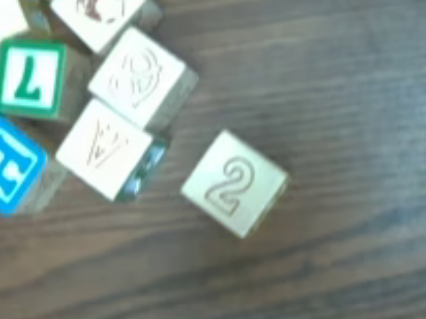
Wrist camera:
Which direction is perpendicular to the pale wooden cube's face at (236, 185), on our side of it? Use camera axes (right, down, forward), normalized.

(-0.18, -0.05, -0.98)

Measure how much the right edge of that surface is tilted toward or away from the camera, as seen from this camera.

toward by 9°

